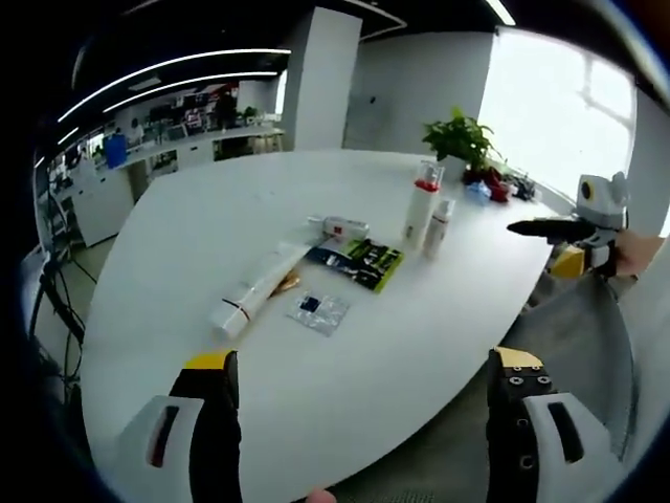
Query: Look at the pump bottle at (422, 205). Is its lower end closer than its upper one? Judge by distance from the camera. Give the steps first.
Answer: Ends: lower (409, 248); upper (434, 161)
Axis, upper to lower (right, down, forward): (-0.11, 0.85, 0.51)
Result: no
